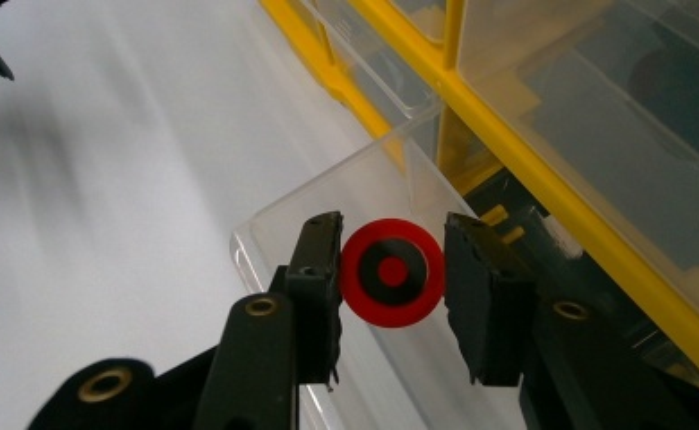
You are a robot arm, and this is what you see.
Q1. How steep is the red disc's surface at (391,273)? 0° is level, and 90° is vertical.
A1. 15°

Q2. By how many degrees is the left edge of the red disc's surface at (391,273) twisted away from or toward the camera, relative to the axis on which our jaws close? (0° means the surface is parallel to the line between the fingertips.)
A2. 0°

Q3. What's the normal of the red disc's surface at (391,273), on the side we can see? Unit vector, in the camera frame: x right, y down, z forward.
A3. (-0.01, -0.20, -0.98)

